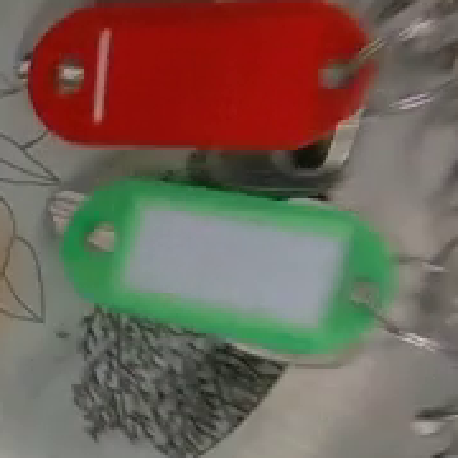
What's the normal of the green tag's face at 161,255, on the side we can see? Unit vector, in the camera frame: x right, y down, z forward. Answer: x=-0.21, y=0.04, z=-0.98
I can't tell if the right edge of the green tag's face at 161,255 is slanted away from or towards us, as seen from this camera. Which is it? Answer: Towards us.
